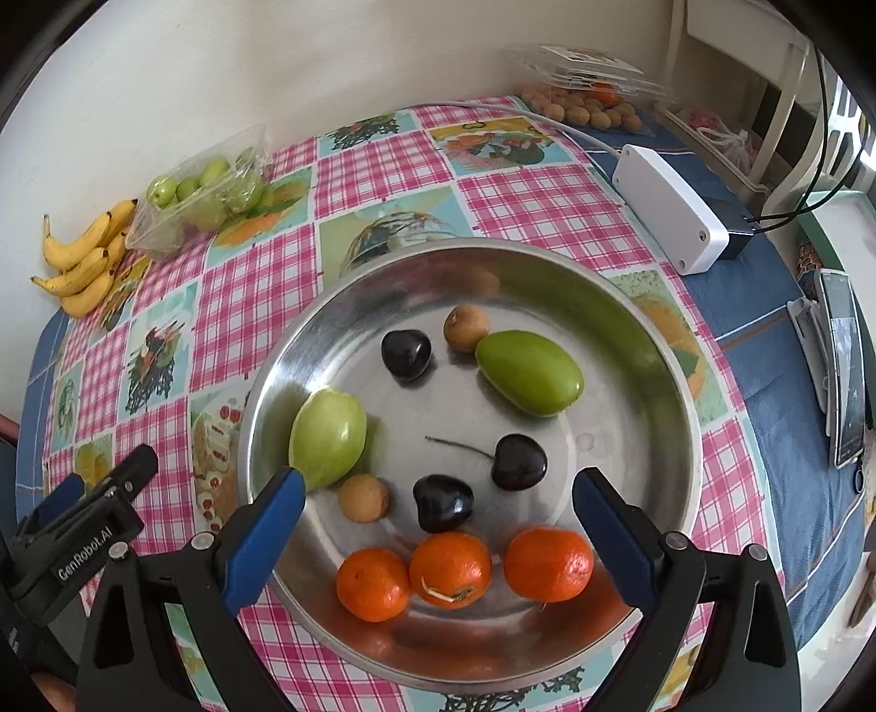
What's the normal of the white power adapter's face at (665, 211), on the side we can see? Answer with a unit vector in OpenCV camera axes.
x=-0.97, y=0.20, z=-0.12
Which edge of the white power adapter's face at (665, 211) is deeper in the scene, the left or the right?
left
